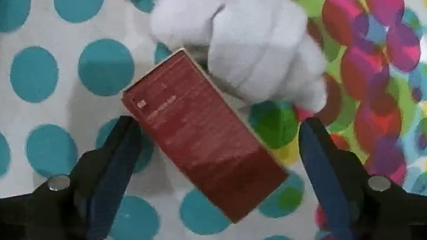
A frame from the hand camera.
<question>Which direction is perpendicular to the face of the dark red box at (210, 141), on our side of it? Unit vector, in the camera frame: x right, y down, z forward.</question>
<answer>[0.09, 0.09, -0.99]</answer>
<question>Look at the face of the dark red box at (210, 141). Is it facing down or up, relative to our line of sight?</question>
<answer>Down</answer>
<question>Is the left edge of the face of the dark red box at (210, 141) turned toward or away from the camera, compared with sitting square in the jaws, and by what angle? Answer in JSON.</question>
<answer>{"direction": "toward", "degrees": 5}</answer>
